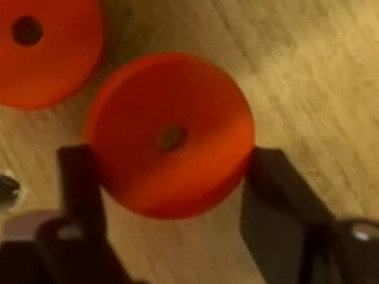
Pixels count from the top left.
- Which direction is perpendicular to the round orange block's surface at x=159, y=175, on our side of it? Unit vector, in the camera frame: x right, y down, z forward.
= [0.25, 0.13, -0.96]
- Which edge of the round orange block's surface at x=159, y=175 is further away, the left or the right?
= right
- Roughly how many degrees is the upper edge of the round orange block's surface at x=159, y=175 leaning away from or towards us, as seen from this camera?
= 10 degrees towards
